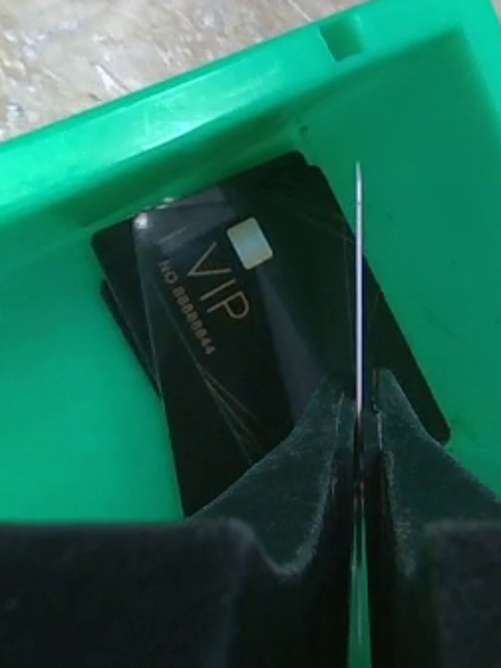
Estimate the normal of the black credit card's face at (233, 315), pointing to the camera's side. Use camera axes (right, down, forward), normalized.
(0.32, -0.03, -0.95)

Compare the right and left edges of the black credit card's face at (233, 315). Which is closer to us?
left

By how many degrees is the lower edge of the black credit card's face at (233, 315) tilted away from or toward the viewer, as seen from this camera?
toward by 3 degrees

